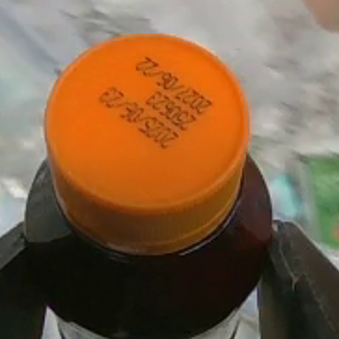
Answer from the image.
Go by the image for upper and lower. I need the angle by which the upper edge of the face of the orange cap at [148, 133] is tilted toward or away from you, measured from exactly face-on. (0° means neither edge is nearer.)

31 degrees away from me

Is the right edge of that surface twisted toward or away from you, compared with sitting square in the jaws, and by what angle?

2 degrees away from me

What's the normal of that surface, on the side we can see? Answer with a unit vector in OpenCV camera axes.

(0.01, -0.47, -0.88)

